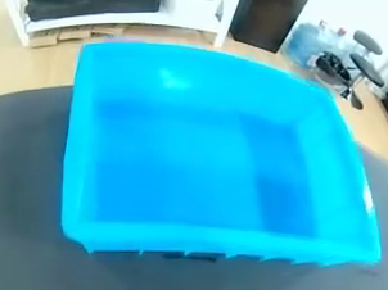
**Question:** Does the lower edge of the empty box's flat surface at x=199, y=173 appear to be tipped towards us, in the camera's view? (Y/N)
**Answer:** Y

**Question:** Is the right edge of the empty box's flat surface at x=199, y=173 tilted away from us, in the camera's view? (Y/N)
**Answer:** Y

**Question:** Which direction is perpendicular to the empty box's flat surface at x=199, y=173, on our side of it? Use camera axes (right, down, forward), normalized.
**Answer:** x=0.27, y=-0.54, z=-0.80

